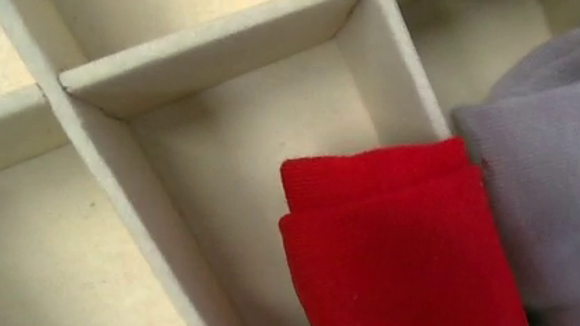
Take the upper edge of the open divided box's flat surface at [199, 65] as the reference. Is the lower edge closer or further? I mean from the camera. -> further
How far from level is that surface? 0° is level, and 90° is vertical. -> 85°
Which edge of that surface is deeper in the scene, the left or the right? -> right
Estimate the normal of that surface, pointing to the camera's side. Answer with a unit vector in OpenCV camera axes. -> (0.42, 0.91, -0.03)
